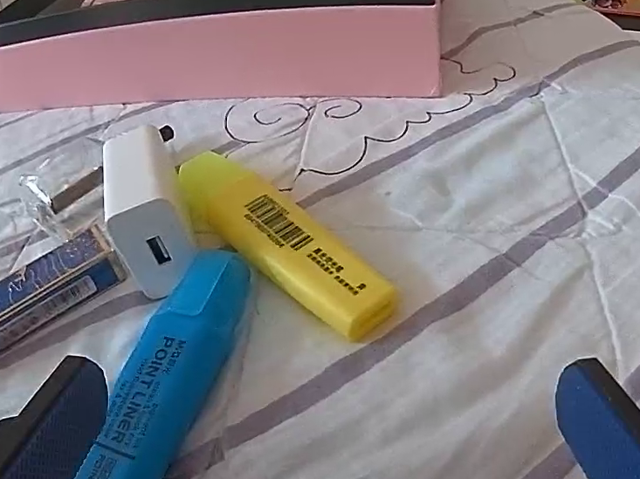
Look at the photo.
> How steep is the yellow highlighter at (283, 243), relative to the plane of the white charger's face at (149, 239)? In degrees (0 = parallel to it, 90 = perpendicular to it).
63°
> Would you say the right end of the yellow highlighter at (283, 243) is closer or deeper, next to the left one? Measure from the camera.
closer
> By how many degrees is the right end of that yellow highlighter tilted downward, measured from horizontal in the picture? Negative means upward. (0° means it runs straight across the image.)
38
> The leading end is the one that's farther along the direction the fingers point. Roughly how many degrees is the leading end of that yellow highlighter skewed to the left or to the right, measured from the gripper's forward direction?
to the left by 44°
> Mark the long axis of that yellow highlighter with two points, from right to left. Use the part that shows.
(384, 322) and (183, 162)
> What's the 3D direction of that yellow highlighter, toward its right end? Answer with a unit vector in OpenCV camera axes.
[0.66, 0.49, -0.57]
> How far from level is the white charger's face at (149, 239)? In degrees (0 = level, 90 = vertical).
86°
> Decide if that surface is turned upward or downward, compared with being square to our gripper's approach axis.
downward
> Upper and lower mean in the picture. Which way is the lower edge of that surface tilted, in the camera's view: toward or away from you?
away from me
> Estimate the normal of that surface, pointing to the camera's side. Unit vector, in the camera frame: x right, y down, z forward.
[0.25, 0.59, -0.76]
